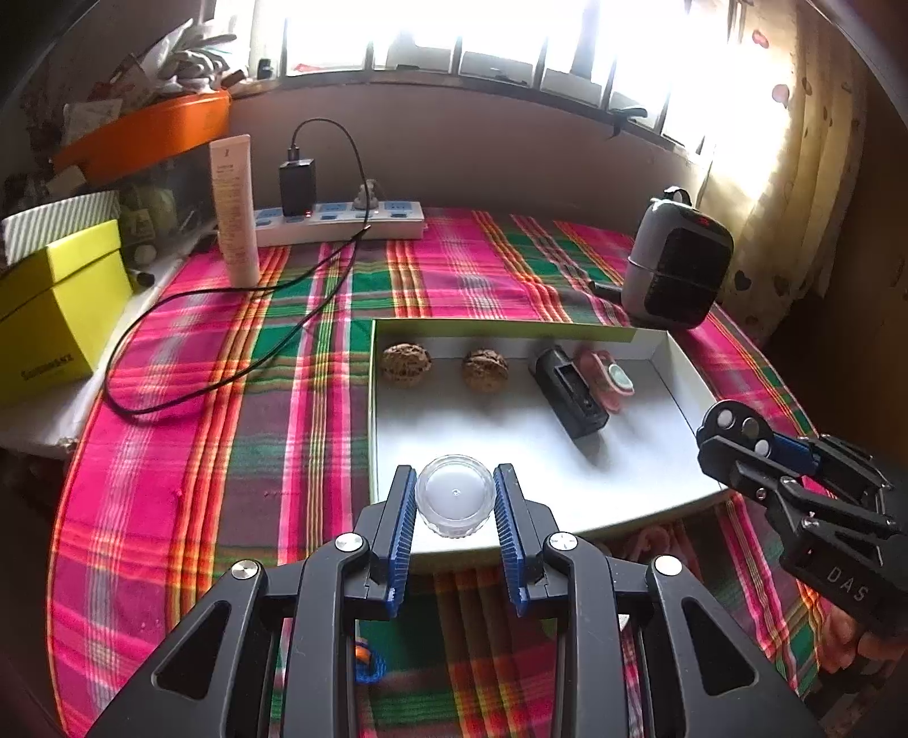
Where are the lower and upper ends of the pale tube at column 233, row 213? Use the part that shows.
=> column 247, row 288 and column 227, row 137
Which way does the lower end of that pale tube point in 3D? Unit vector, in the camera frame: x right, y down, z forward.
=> x=-0.08, y=0.78, z=0.62
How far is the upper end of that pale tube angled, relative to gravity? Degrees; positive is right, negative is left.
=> 1
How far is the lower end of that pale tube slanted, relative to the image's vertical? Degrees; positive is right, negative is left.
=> 7
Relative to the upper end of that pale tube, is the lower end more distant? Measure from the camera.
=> yes
